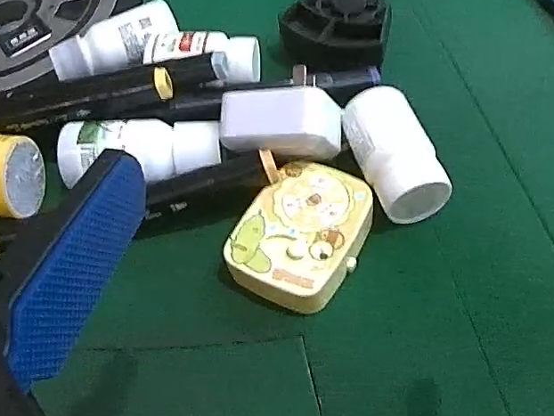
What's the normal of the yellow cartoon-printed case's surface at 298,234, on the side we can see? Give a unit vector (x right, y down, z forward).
(-0.12, -0.56, -0.82)
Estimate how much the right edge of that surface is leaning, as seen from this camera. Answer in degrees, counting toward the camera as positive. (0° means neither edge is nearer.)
6
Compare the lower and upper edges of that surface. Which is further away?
upper
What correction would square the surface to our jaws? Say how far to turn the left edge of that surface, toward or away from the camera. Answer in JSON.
{"turn": "none", "degrees": 0}
